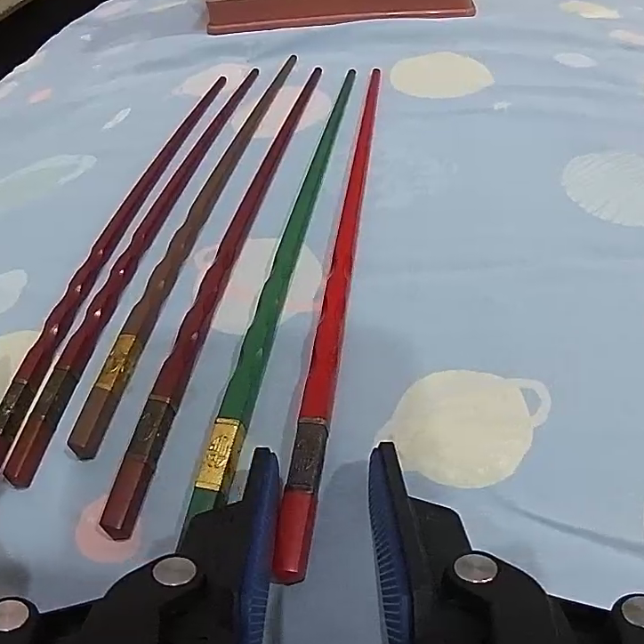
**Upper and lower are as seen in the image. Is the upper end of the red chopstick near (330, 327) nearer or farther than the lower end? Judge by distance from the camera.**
Farther

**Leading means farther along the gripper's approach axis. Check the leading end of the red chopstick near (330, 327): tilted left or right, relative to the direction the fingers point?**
Right

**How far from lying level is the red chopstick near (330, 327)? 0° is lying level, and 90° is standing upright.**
0°

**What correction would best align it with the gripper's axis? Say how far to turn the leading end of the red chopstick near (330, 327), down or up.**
Turn it down by 36°

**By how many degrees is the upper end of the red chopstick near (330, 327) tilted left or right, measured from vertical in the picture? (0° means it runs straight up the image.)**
Right by 10°

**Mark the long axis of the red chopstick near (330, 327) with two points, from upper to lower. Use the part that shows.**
(376, 69) and (284, 585)

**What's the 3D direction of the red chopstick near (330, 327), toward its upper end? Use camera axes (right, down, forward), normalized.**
(0.15, -0.76, 0.63)

